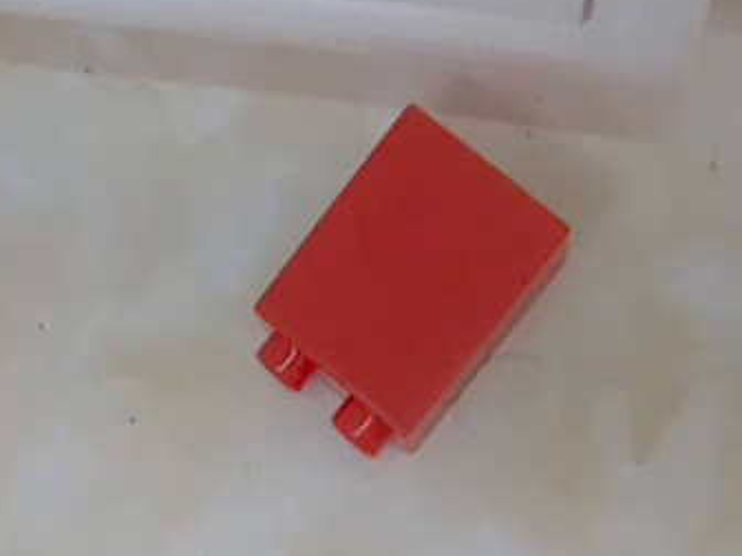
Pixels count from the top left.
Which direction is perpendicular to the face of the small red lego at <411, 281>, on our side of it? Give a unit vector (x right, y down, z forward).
x=-0.11, y=-0.26, z=-0.96
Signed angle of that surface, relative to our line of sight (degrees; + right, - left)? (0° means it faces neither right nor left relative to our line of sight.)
-5
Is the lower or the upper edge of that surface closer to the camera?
Lower
